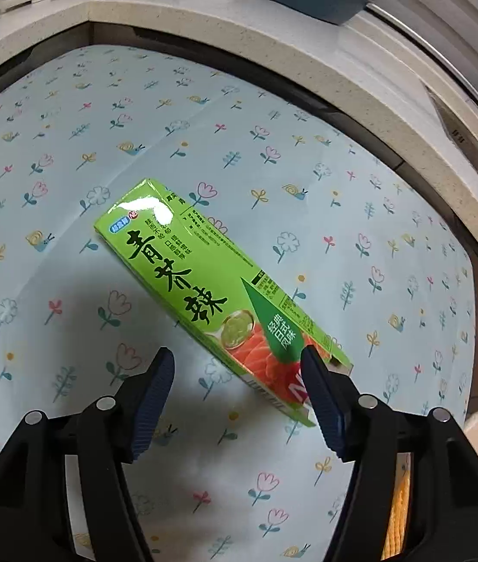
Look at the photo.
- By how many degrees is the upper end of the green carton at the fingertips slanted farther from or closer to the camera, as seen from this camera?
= 0 degrees
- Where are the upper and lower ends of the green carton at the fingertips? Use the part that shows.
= (126,192) and (327,410)
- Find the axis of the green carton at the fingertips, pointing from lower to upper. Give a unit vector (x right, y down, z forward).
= x=-0.68, y=-0.73, z=0.03
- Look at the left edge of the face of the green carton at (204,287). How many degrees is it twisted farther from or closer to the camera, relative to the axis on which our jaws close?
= 10 degrees closer
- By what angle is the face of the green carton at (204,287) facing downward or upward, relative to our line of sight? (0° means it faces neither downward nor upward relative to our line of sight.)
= 13 degrees up
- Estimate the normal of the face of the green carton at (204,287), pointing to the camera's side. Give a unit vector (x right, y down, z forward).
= x=0.20, y=-0.24, z=-0.95
